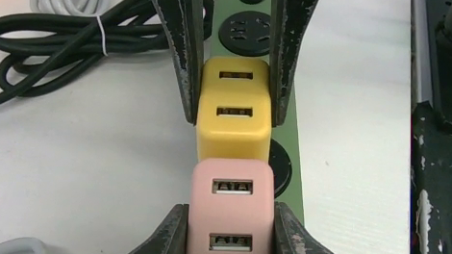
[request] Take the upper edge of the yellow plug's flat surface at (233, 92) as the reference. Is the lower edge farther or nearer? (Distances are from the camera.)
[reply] Nearer
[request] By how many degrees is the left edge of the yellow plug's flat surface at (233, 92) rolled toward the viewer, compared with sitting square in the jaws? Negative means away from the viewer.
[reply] 1
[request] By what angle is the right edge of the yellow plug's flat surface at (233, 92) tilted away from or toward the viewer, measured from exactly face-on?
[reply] Away from the viewer by 1°
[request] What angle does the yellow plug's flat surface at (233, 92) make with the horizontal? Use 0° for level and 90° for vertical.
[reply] 6°
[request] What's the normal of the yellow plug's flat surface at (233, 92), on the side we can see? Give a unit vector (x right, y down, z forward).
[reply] [0.00, -0.58, -0.81]
